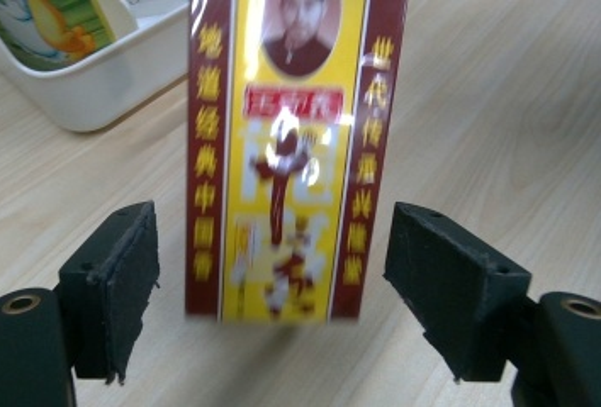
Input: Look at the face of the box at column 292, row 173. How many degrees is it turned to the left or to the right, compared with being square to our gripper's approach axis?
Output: 0 degrees
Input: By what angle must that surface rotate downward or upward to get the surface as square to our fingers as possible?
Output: Turn it down by 7 degrees
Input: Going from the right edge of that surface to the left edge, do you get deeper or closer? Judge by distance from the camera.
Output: Closer
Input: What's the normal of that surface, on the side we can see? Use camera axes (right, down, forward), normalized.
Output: x=0.16, y=0.19, z=-0.97
